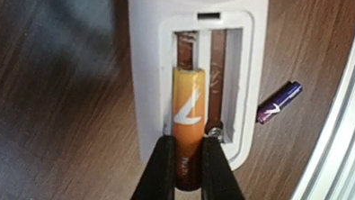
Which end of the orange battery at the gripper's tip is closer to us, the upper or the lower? The upper end
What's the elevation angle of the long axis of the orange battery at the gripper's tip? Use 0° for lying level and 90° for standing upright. 9 deg
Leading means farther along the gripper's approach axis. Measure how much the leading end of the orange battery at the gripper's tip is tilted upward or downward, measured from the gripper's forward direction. Upward by 63 deg
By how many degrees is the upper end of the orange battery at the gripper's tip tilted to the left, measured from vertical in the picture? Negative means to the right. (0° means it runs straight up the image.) 0
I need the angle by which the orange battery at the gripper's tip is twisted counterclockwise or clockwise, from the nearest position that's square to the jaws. Counterclockwise by 1 deg
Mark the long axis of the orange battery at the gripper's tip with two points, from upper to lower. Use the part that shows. (188, 68) and (188, 190)
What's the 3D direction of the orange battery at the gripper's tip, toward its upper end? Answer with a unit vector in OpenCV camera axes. [-0.01, -0.96, -0.29]
